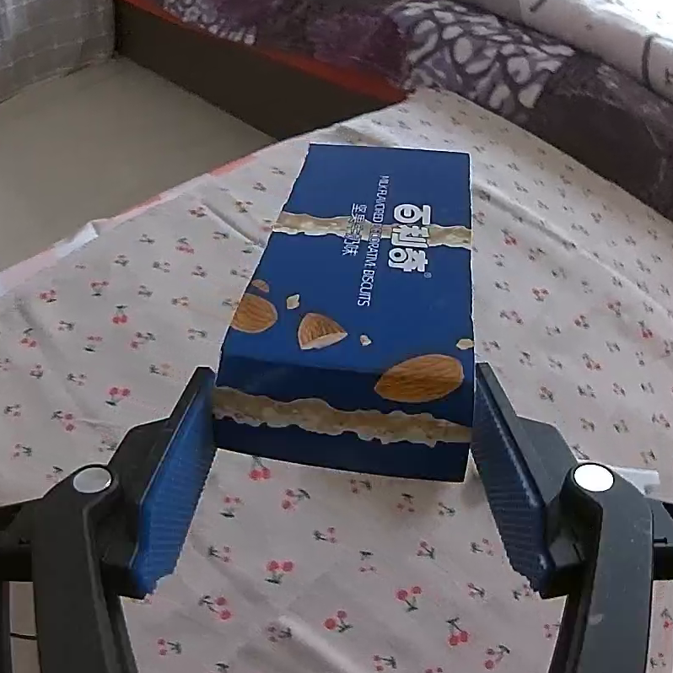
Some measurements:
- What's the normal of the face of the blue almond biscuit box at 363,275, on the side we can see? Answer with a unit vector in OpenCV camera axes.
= x=-0.03, y=-0.64, z=-0.77
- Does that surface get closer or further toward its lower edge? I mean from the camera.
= closer
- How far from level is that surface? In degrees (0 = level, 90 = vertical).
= 8°
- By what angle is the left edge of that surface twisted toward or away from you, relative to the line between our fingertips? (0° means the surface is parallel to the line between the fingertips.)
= away from me by 2°
